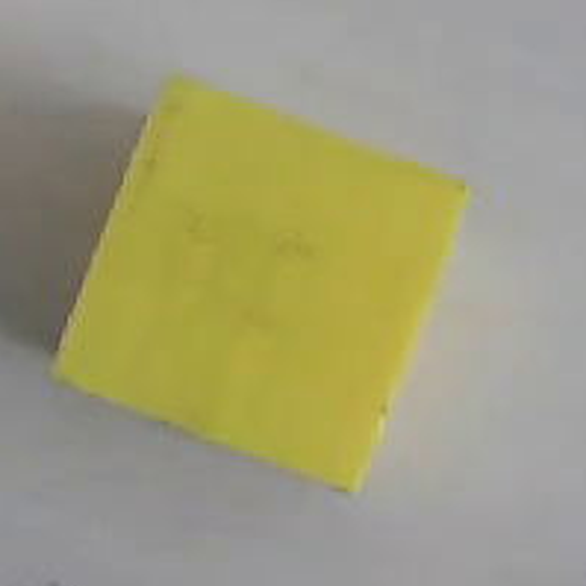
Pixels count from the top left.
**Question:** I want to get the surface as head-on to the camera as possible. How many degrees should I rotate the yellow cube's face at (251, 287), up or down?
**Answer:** turn it 4° down

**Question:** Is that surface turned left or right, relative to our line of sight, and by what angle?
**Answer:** 5° left

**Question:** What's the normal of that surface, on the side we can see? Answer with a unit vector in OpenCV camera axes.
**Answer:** (-0.06, -0.07, -1.00)

